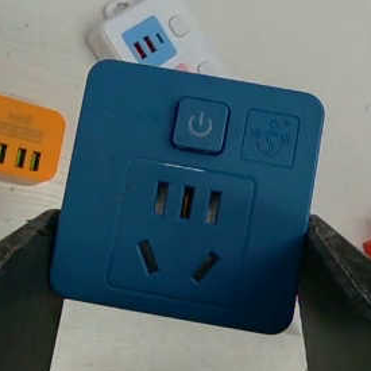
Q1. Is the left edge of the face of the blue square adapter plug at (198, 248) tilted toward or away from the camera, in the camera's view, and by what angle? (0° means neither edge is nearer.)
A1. 0°

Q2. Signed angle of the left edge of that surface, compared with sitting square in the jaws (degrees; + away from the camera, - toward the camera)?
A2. -1

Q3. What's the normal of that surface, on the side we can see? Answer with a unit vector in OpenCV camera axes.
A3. x=-0.03, y=-0.08, z=-1.00

